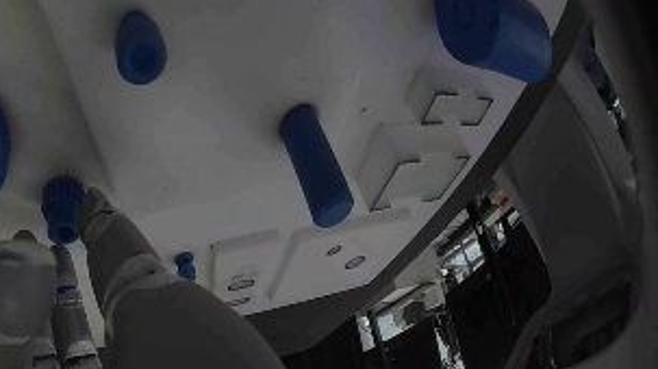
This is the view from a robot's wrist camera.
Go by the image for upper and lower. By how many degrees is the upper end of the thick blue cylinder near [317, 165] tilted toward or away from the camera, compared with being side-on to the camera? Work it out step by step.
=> Ends: upper [291, 110]; lower [339, 222]
Axis, lower to upper (right, down, forward): (-0.41, -0.82, 0.39)
Result: Away from the camera by 27 deg.
